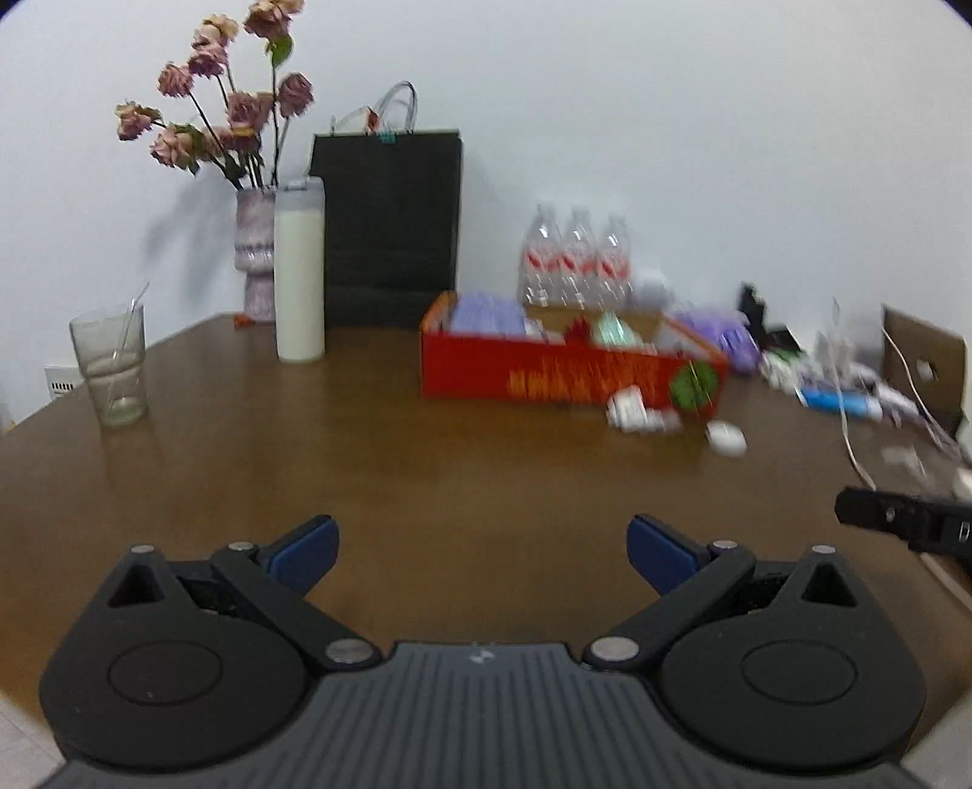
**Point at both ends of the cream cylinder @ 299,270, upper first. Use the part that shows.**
299,178 and 304,362

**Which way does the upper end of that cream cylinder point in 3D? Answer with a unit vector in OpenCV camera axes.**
x=0.05, y=-0.92, z=-0.38

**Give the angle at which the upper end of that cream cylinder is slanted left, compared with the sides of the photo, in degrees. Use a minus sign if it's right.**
2

